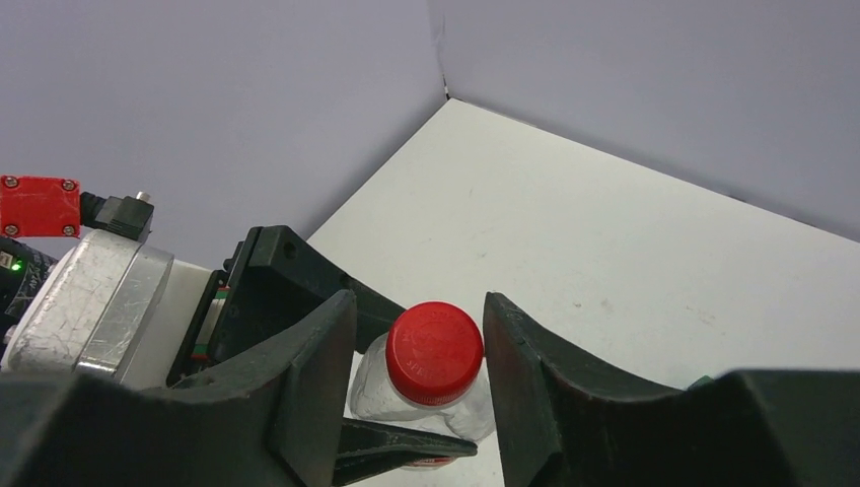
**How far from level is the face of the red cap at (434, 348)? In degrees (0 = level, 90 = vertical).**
11°

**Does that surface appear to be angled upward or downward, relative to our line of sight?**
Upward

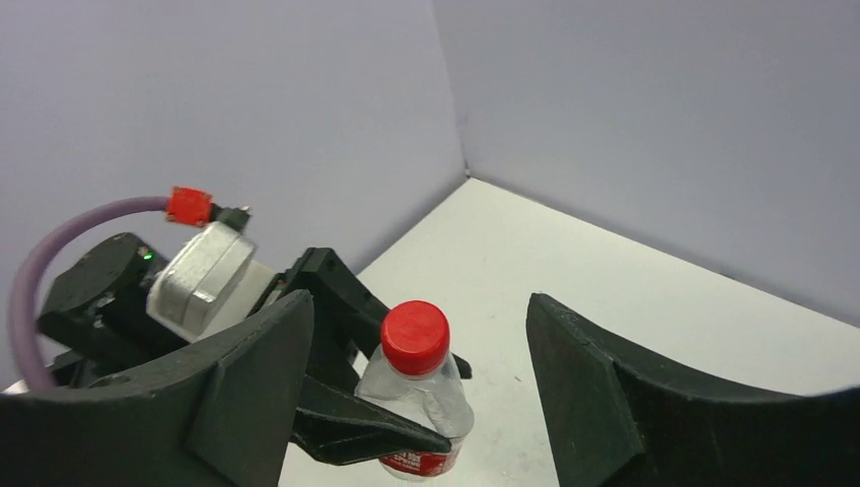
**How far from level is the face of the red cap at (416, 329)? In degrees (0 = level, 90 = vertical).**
13°

